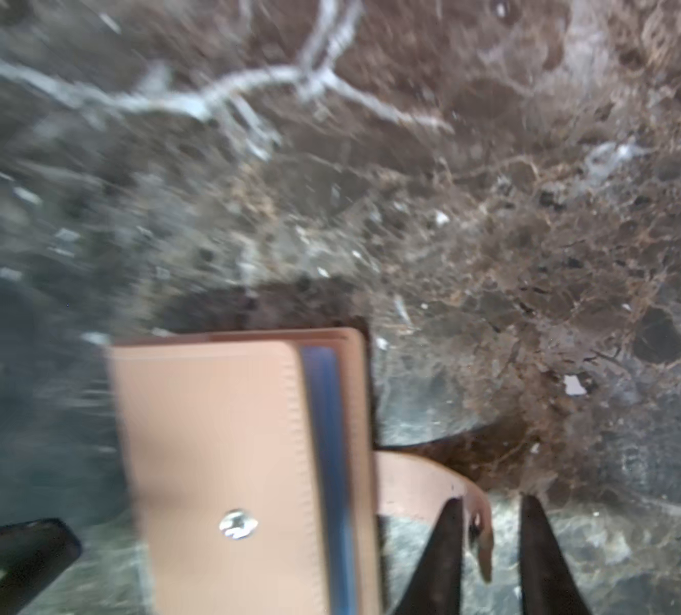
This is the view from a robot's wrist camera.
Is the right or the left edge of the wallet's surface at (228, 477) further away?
The left edge
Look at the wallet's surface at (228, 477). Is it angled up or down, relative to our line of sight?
Down
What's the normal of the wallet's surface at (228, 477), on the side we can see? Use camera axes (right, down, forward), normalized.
(-0.51, 0.11, -0.85)
